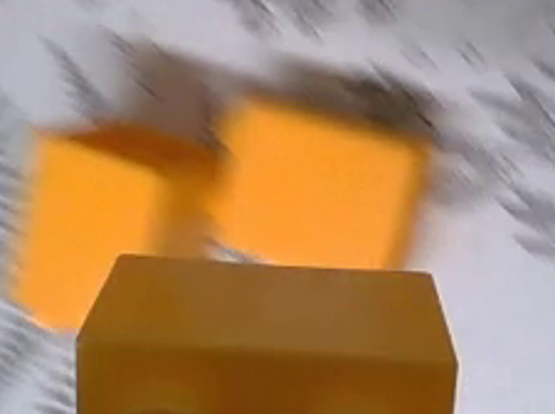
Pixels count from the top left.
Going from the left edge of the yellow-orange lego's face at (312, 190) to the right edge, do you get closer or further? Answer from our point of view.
closer
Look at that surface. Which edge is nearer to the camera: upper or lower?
upper
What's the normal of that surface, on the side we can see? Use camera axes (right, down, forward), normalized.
x=-0.38, y=0.16, z=-0.91
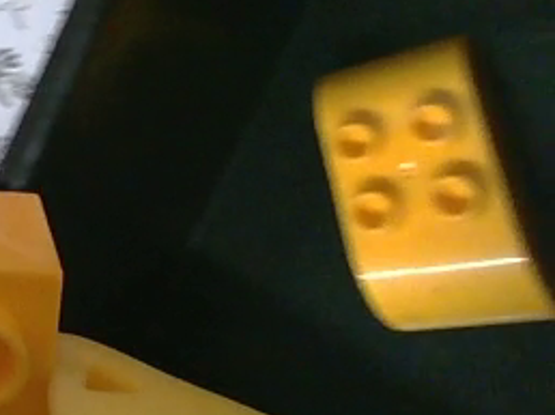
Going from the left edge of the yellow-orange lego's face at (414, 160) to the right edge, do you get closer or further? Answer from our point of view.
closer
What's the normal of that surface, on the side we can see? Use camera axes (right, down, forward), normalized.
x=-0.40, y=-0.14, z=-0.90
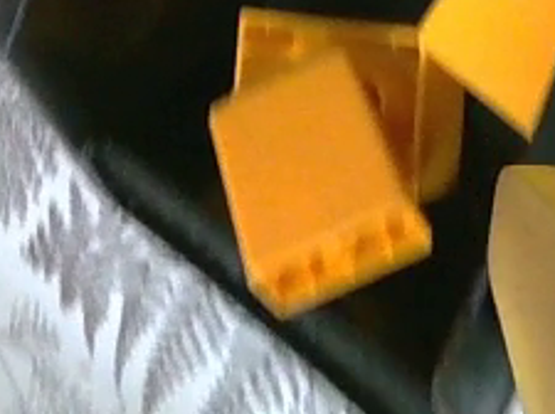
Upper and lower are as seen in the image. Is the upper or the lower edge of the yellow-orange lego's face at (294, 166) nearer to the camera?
lower
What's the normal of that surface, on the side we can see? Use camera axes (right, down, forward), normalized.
x=-0.36, y=-0.38, z=-0.85
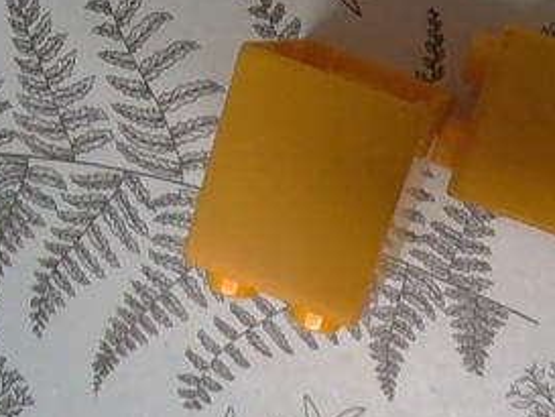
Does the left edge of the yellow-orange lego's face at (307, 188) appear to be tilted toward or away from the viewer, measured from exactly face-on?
away
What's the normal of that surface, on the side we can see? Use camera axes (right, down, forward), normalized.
x=-0.34, y=0.22, z=-0.91
